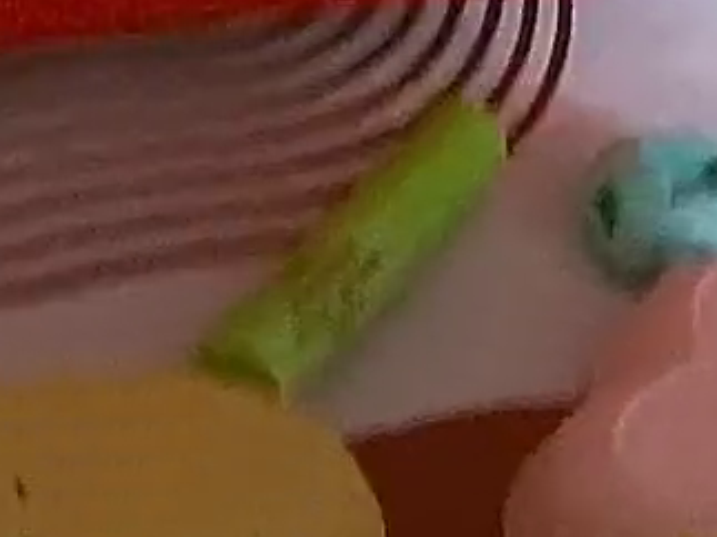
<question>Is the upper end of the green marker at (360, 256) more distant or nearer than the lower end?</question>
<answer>more distant</answer>
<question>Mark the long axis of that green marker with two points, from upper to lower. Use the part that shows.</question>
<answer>(495, 114) and (222, 397)</answer>
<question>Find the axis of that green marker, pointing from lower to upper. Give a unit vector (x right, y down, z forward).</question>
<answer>x=0.49, y=-0.50, z=0.71</answer>
